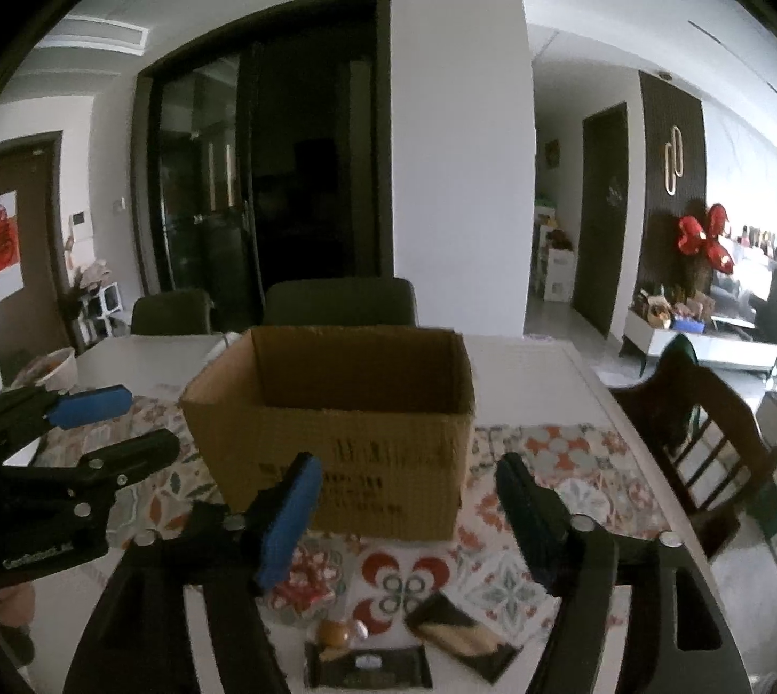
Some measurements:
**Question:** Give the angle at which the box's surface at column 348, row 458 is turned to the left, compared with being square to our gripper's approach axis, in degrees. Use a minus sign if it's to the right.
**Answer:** 4

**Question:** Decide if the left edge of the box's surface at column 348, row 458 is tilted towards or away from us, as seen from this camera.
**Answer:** Away

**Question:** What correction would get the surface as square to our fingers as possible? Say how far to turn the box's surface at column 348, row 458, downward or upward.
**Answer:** Turn it up by 15°

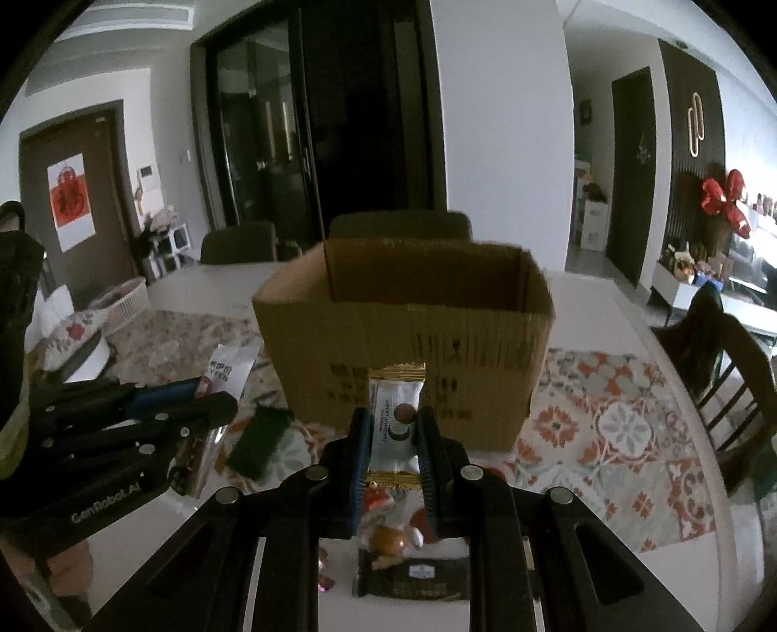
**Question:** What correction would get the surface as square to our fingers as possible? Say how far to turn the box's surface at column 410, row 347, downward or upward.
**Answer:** Turn it up by 21°

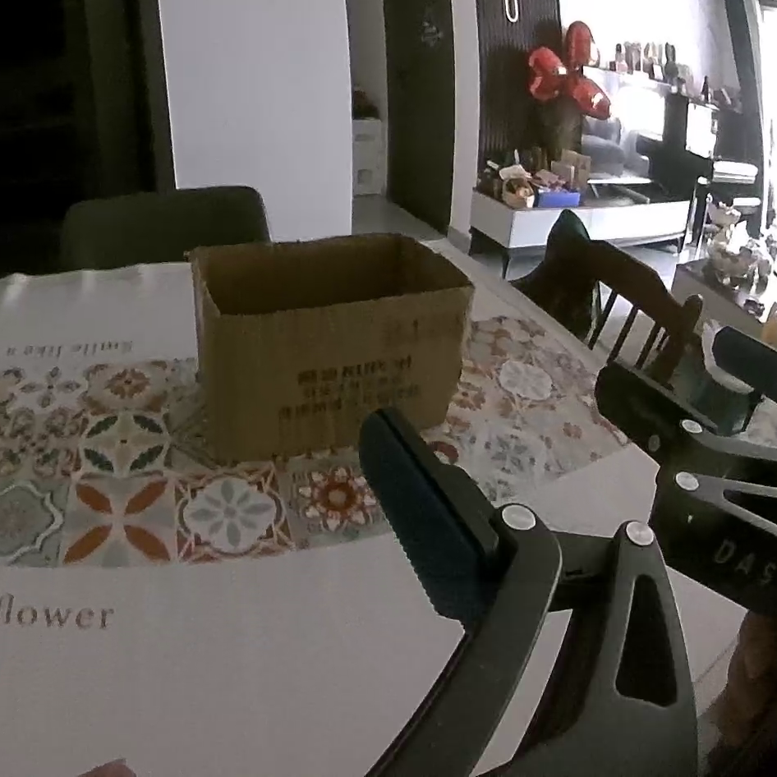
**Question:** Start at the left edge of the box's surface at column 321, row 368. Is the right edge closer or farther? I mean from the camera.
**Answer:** Farther

